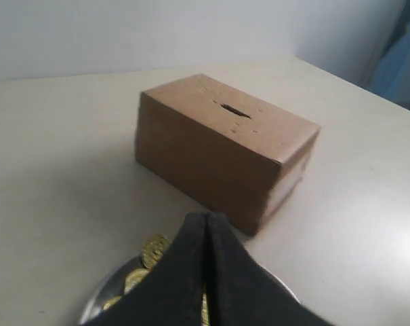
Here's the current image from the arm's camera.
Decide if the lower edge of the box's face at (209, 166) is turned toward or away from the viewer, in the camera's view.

Away from the viewer.

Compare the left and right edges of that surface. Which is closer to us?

The right edge.

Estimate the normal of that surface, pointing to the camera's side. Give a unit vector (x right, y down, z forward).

(-0.58, 0.37, -0.72)

